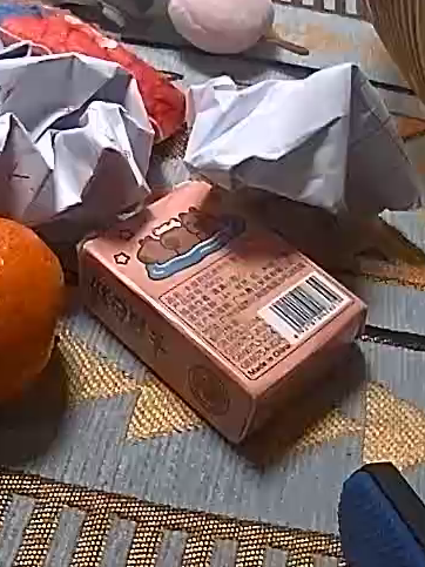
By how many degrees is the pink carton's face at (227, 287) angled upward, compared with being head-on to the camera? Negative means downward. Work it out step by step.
Normal (right, down, forward): [0.13, -0.67, -0.73]
Result: 43
